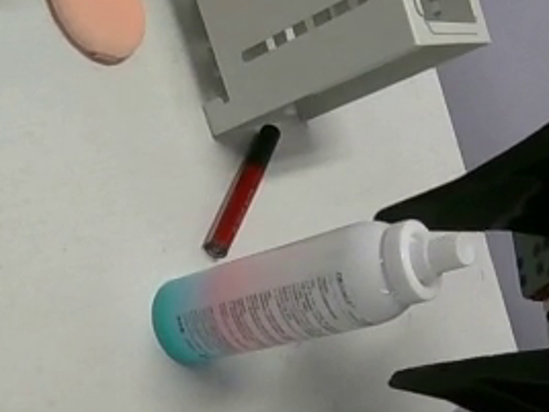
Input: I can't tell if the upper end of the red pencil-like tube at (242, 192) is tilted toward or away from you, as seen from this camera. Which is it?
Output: Away
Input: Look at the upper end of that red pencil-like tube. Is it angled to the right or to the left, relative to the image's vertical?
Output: Right
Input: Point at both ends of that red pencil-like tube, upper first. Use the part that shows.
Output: (273, 126) and (211, 257)
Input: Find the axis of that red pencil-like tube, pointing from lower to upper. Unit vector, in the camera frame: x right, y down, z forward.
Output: (0.29, -0.67, 0.68)
